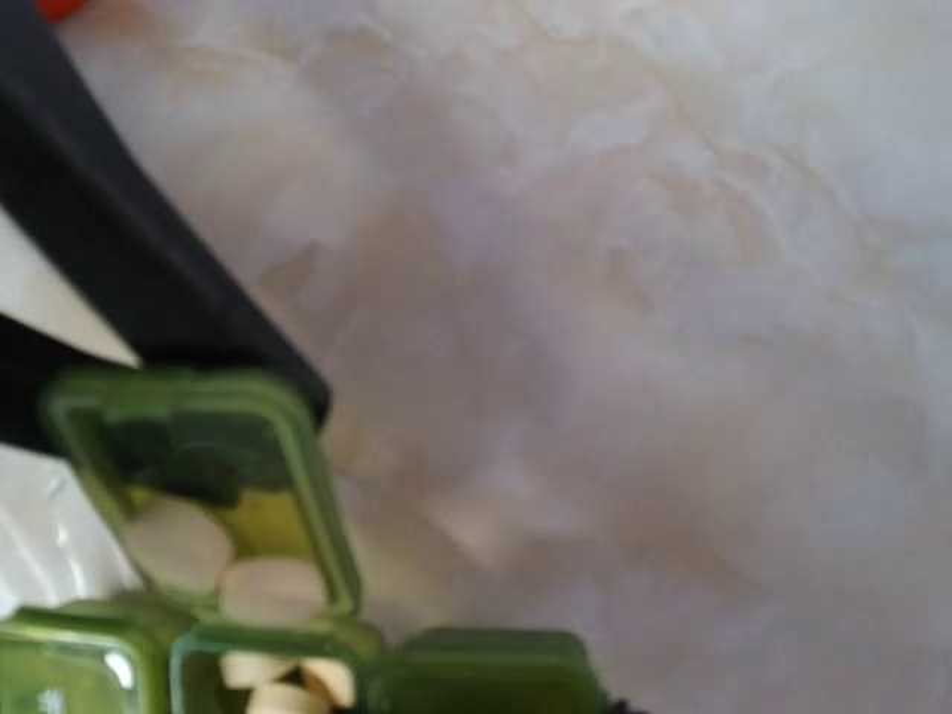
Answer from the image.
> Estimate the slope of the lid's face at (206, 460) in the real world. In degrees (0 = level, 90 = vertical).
42 degrees
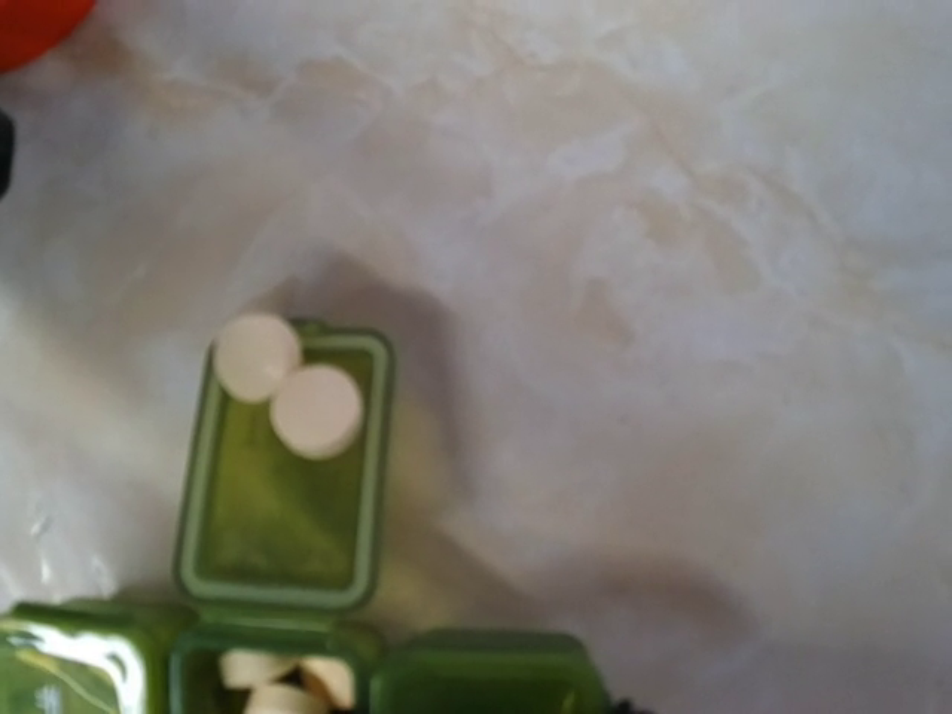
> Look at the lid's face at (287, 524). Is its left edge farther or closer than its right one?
Farther
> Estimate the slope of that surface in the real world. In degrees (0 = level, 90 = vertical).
8 degrees
